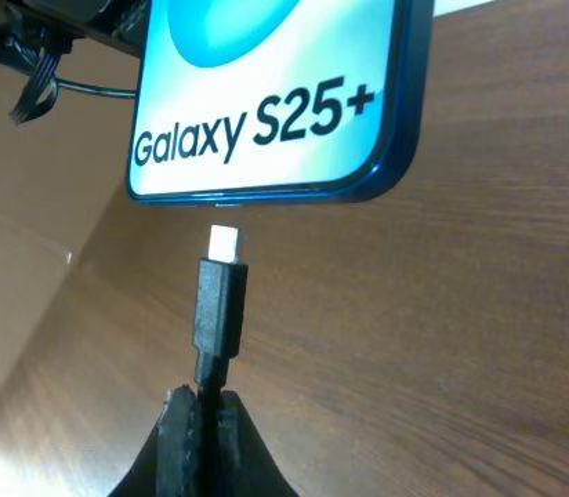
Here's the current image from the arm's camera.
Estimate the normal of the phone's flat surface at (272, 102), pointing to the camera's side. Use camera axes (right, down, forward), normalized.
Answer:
[-0.63, -0.10, -0.77]
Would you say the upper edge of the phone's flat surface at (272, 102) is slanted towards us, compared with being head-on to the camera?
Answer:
No.
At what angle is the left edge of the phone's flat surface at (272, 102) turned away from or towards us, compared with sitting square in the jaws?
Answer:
Away by 48°.
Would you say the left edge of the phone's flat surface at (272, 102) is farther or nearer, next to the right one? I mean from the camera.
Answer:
Farther.
